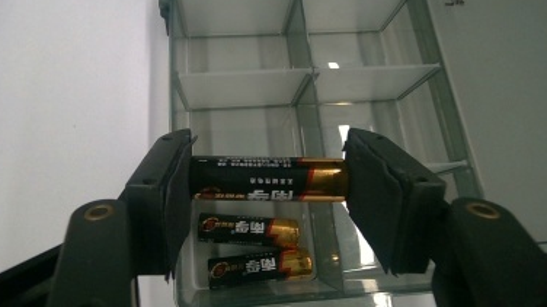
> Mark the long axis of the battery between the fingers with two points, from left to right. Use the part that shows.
(190,178) and (347,181)
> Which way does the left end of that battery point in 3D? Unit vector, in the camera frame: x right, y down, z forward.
x=-0.99, y=-0.02, z=-0.12
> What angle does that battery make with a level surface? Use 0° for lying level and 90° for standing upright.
1°
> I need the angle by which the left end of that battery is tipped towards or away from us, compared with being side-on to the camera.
Towards by 6°
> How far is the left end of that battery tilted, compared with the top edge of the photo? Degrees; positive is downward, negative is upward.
-1
